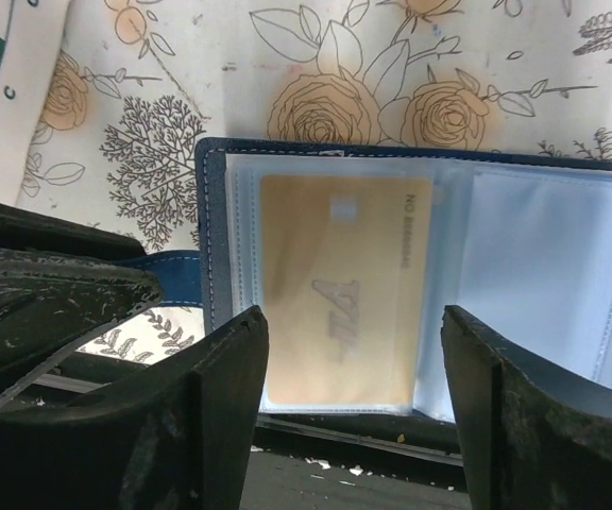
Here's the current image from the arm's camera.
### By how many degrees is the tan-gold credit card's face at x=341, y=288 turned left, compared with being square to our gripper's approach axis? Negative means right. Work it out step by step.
Normal (right, down, forward): [-0.05, 0.34, -0.94]
Fingers: [0.07, -0.76, 0.65]
Result: -4

